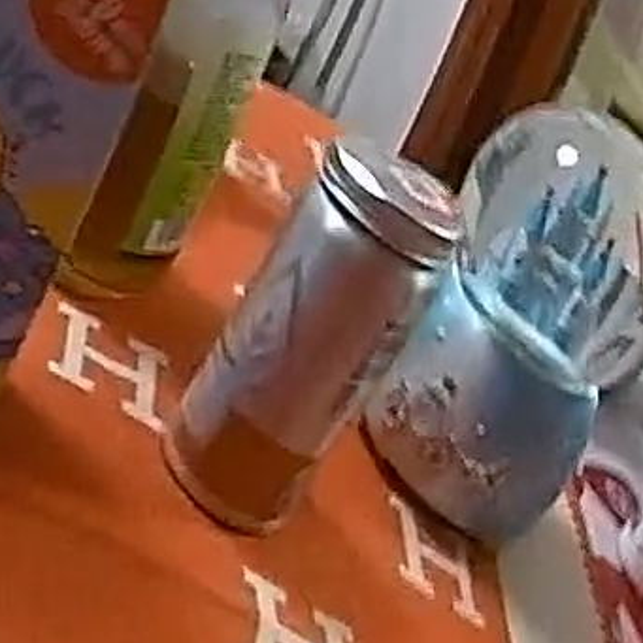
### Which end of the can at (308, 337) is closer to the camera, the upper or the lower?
The upper end.

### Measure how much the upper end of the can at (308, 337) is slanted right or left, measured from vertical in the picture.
Right by 30 deg.

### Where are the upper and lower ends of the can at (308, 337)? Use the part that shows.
(402, 157) and (201, 510)

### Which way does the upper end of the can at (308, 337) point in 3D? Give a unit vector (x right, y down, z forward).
[0.51, -0.79, -0.33]

